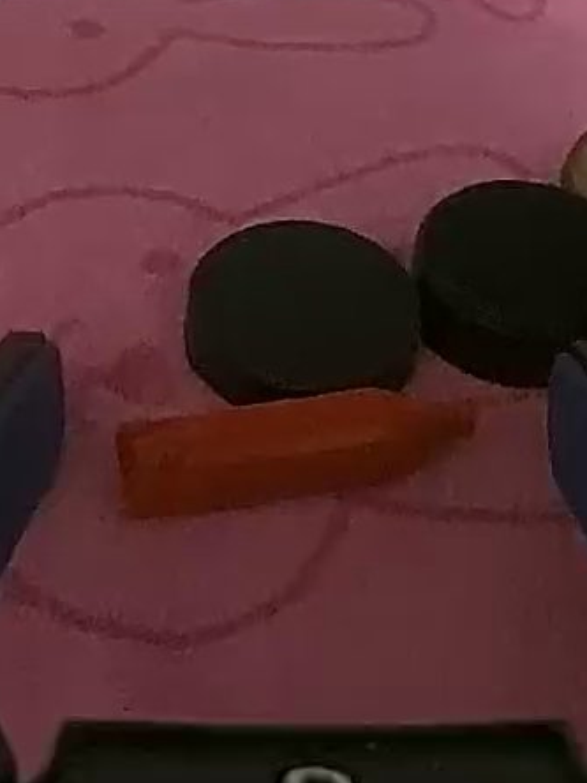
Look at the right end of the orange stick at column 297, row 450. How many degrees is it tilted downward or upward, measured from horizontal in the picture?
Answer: 9° upward.
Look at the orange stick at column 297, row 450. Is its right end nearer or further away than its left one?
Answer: Further away.
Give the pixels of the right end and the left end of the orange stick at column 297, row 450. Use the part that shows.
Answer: column 478, row 418 and column 115, row 476
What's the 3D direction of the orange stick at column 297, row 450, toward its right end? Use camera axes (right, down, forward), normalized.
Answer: (0.98, -0.15, 0.15)
